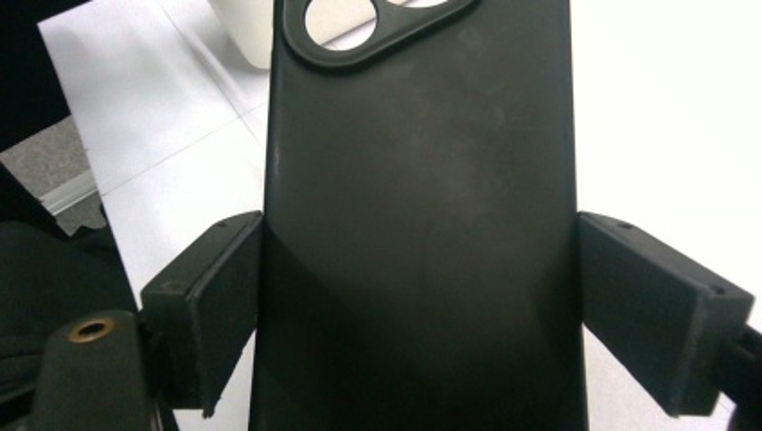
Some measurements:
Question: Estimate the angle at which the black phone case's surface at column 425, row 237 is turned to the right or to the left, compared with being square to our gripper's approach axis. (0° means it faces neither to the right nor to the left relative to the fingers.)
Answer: Left by 1°

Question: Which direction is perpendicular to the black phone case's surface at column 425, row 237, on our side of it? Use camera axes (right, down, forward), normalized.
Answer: (-0.01, -0.10, -1.00)

